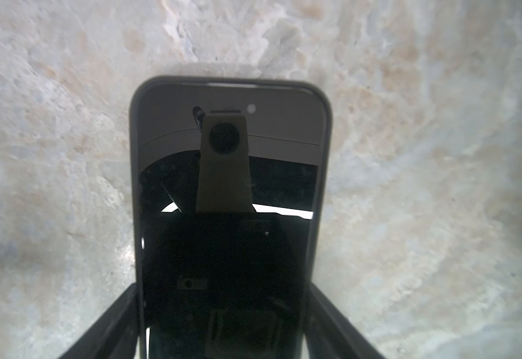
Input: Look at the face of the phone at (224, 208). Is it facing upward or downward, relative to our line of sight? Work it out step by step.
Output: Normal (right, down, forward): x=0.19, y=0.13, z=-0.97
Result: Down.
